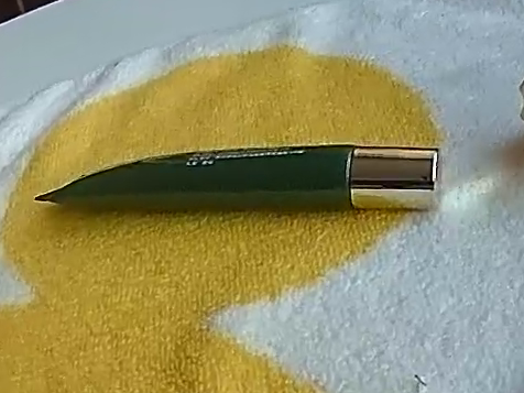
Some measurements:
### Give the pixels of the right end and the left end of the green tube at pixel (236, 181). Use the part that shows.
(437, 178) and (37, 195)

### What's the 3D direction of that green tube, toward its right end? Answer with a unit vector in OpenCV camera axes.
[0.93, -0.01, -0.36]

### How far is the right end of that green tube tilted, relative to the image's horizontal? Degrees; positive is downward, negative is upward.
-2

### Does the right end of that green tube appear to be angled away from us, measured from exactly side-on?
no

